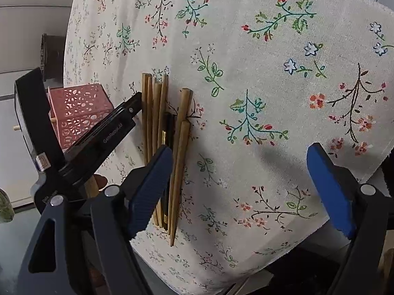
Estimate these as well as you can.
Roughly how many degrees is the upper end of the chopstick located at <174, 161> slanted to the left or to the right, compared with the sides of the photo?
to the right by 6°

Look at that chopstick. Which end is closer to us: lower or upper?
the upper end

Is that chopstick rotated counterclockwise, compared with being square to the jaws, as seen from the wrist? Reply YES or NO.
NO

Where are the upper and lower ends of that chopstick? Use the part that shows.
<185, 87> and <169, 233>

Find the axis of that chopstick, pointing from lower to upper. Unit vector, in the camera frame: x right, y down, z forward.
(0.16, -0.83, -0.53)

